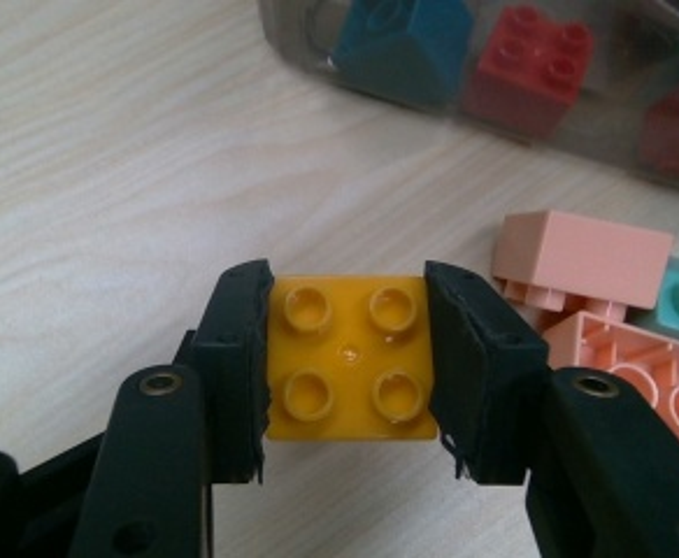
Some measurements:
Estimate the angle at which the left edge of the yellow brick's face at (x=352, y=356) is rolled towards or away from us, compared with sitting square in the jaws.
towards by 1°

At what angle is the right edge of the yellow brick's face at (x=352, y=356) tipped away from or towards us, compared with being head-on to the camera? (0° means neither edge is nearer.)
away by 6°

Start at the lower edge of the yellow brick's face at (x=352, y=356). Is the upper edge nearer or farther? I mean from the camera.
farther

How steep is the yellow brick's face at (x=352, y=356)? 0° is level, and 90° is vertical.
5°

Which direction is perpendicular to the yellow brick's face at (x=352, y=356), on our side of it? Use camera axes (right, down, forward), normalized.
[0.08, -0.29, -0.95]

